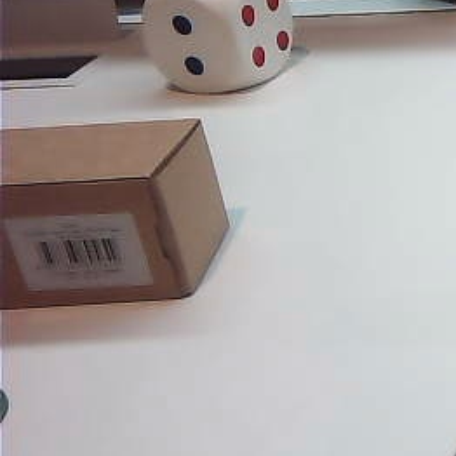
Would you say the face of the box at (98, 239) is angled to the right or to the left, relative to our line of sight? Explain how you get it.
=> Normal (right, down, forward): (-0.30, 0.50, -0.81)
Result: left
